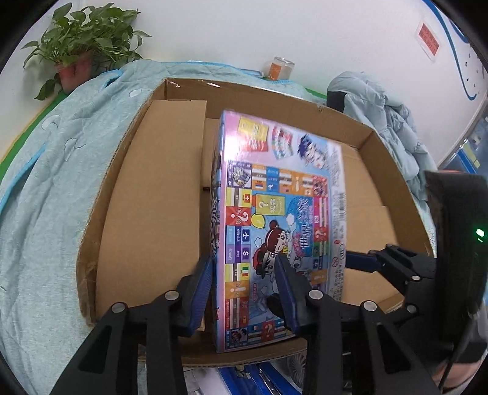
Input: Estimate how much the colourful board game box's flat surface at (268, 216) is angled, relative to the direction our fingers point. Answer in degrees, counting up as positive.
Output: 21
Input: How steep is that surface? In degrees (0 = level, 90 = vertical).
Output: 24 degrees
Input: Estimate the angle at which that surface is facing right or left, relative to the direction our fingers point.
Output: 19 degrees right
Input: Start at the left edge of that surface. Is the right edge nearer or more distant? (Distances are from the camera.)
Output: more distant
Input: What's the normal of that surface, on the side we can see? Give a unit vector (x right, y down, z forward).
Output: [0.32, -0.16, -0.93]
